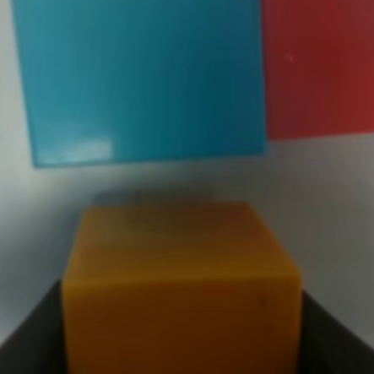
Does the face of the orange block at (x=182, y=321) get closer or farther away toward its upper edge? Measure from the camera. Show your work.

Normal (right, down, forward): (0.11, 0.27, -0.96)
Result: closer

